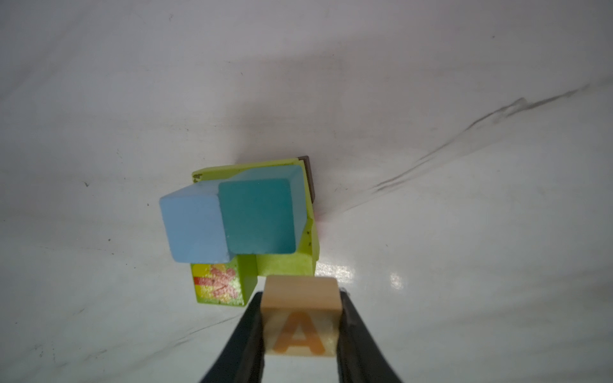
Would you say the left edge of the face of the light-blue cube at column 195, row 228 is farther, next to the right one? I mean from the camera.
yes
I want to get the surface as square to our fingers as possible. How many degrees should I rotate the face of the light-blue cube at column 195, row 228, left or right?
turn it 12° right
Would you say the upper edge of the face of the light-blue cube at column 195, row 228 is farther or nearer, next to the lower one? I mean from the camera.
nearer
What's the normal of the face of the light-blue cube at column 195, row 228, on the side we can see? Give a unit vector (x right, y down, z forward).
[-0.16, 0.28, -0.95]
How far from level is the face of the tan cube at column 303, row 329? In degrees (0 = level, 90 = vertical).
11°
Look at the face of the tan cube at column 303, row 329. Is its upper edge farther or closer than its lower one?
closer
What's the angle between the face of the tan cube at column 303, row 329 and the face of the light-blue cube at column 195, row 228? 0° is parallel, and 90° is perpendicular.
12°
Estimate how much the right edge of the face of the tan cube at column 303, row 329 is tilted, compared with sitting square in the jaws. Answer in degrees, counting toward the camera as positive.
1
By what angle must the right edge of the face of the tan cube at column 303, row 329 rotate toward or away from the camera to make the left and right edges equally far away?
turn it 1° toward the camera
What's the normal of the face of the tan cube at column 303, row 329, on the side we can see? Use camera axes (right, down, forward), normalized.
[0.03, 0.35, -0.94]
